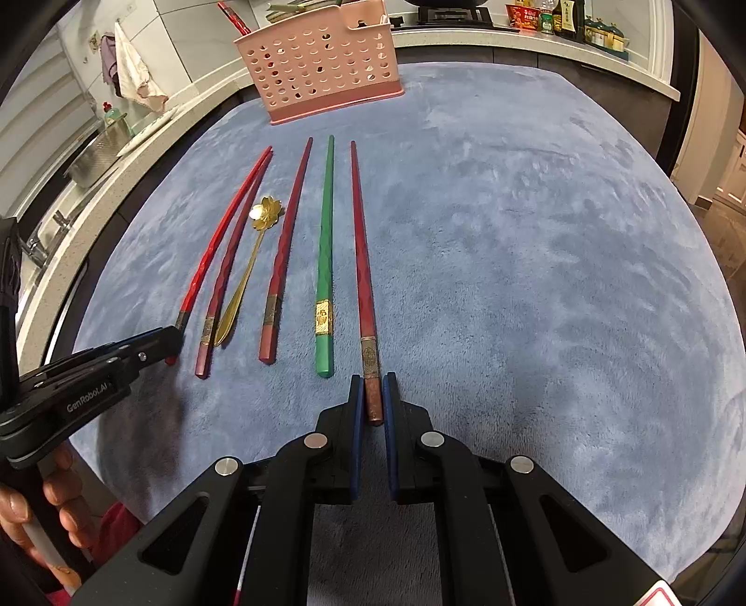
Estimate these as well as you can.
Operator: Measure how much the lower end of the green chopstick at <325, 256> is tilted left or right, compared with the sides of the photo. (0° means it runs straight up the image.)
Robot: Left by 2 degrees
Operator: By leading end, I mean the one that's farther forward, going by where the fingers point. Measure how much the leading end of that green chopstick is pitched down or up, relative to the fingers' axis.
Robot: Up by 45 degrees
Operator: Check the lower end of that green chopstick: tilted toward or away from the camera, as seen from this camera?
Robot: Toward
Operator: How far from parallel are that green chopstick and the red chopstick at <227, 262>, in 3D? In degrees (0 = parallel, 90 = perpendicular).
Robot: 2 degrees
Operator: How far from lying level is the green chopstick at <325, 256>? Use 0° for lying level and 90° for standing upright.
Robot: 1 degree
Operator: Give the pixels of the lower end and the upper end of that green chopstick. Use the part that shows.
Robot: <324, 377> and <332, 135>
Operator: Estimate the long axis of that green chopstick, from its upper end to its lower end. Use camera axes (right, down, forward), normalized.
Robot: [0.08, 0.84, -0.54]
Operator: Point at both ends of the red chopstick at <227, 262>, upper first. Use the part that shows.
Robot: <271, 151> and <200, 378>
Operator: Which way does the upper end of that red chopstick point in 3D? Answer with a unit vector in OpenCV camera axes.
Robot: [-0.04, -0.85, 0.53]
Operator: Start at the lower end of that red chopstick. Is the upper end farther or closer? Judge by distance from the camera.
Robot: Farther
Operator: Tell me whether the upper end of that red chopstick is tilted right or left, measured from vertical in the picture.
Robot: Right
